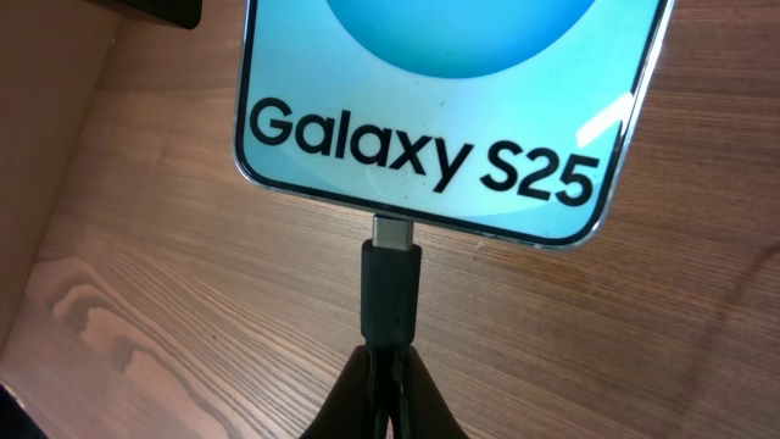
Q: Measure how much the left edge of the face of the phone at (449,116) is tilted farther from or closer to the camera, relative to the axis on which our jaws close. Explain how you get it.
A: Normal (right, down, forward): x=-0.16, y=0.14, z=-0.98
Line between the fingertips: x=1.00, y=0.01, z=0.00
Result: 9 degrees farther from the camera
